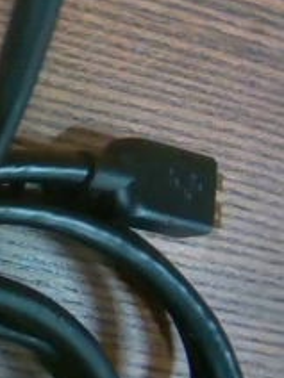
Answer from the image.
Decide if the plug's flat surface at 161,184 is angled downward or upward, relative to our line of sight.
up
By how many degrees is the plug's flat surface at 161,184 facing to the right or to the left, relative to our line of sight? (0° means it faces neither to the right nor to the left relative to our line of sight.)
49 degrees right
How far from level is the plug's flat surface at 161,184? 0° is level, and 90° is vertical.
16 degrees
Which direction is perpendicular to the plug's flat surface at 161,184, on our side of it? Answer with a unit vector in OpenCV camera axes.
x=0.73, y=-0.16, z=-0.67
